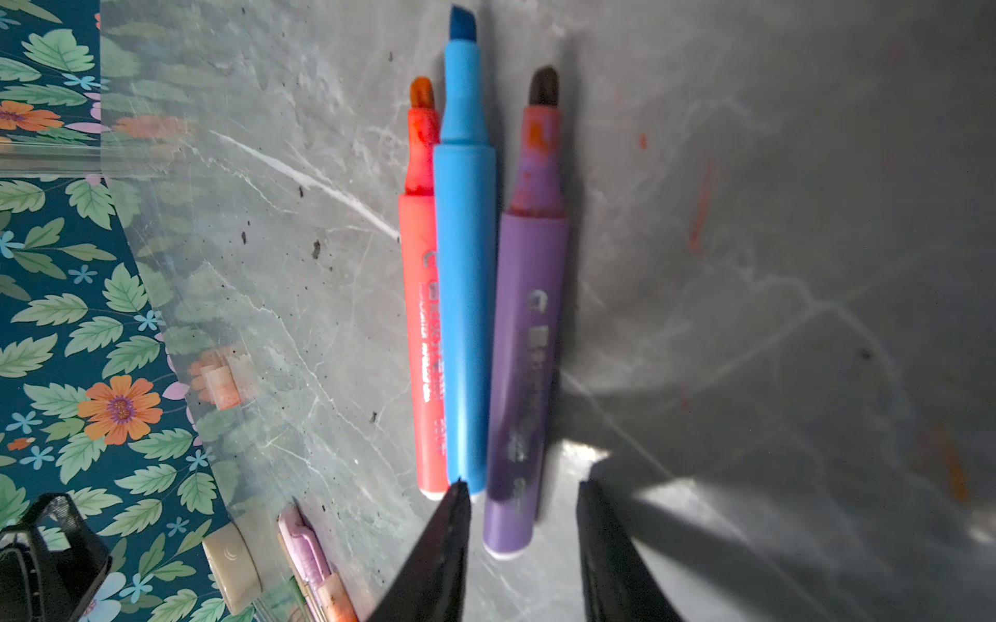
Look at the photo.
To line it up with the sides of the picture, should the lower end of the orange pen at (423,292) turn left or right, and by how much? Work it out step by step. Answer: Ends: lower (431,500); upper (415,75)
Result: Turn it left by 2 degrees.
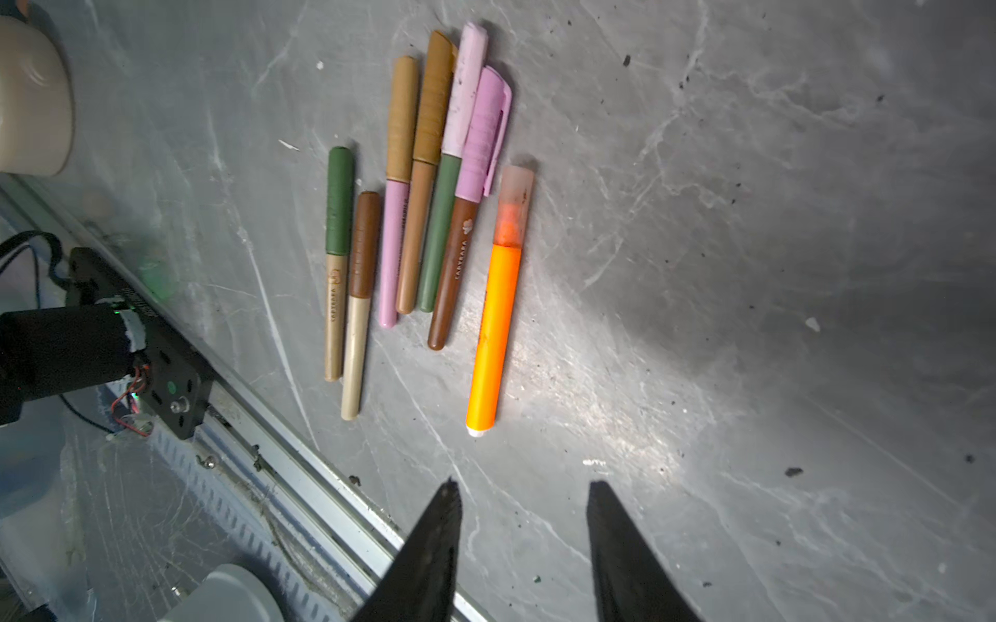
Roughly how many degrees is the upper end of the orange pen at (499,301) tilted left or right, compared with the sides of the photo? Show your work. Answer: Ends: upper (520,167); lower (478,437)
Result: Right by 9 degrees.
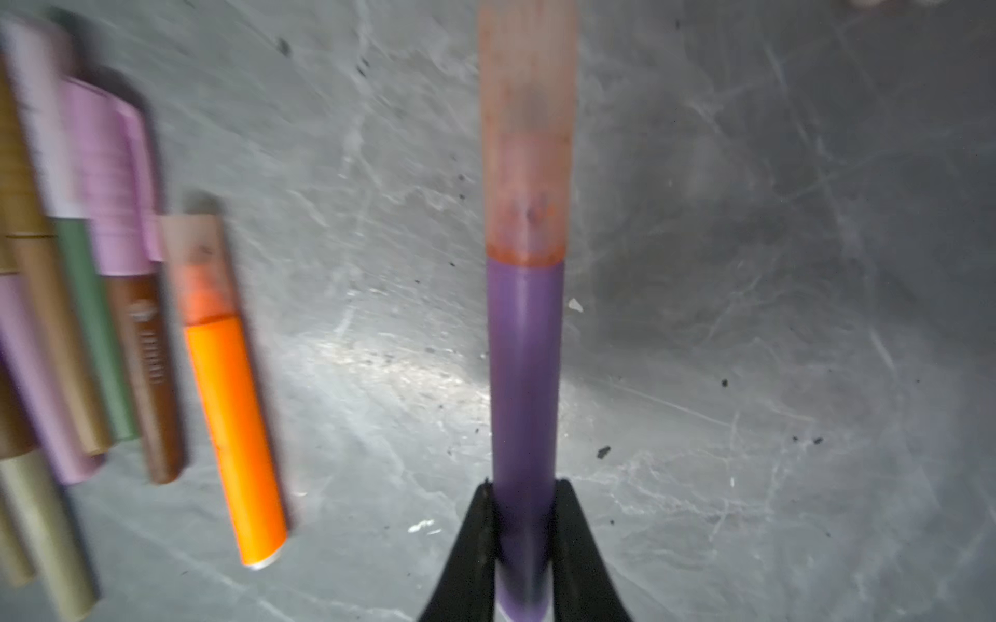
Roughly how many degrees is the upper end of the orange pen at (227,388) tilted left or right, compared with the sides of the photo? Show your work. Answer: Ends: upper (185,214); lower (270,563)
Result: Left by 14 degrees.
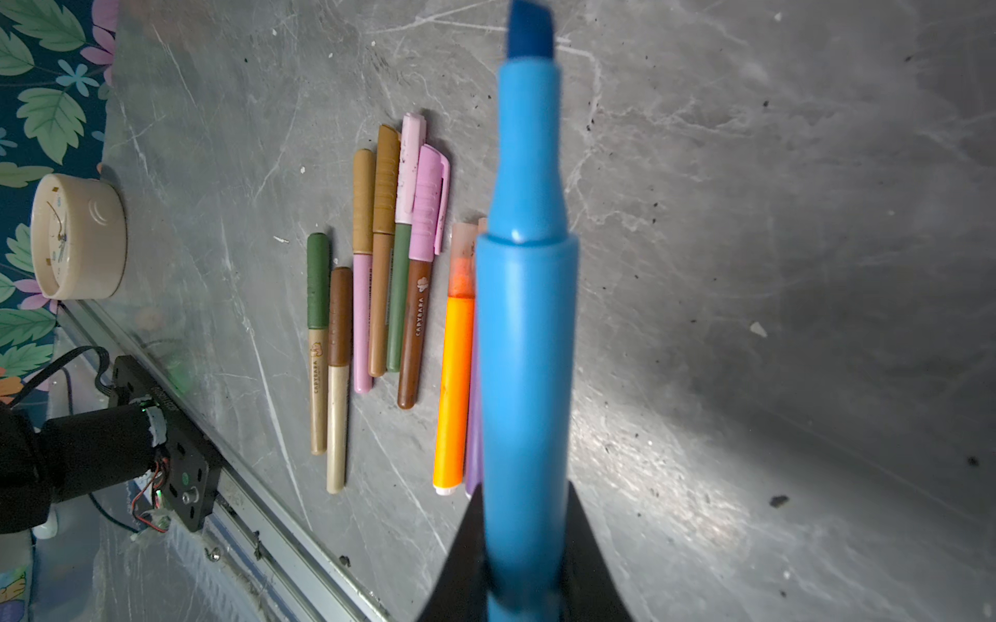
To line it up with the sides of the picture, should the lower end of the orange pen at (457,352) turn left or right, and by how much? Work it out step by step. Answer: Ends: lower (449,494); upper (464,222)
Result: Turn it right by 3 degrees.
